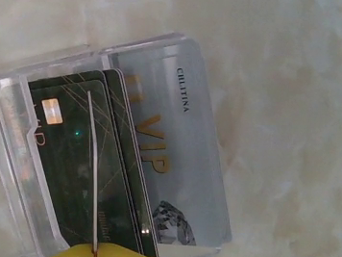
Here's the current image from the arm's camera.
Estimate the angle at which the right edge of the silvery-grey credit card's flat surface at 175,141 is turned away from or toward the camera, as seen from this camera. 12° toward
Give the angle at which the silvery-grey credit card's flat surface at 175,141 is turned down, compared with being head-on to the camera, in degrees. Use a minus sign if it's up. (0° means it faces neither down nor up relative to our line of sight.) 20
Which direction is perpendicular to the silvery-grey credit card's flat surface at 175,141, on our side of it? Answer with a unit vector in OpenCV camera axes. [-0.20, 0.30, -0.93]
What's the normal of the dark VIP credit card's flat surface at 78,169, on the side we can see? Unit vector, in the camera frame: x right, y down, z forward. [0.07, 0.27, -0.96]
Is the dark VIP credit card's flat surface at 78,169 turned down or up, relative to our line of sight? down
